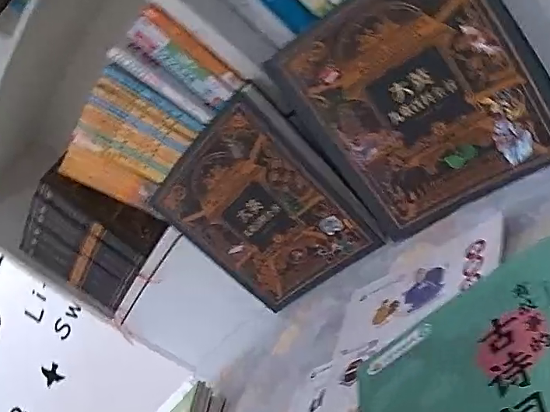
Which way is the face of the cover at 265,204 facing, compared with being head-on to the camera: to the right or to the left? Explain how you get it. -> Normal (right, down, forward): (-0.37, 0.56, -0.74)
Result: left
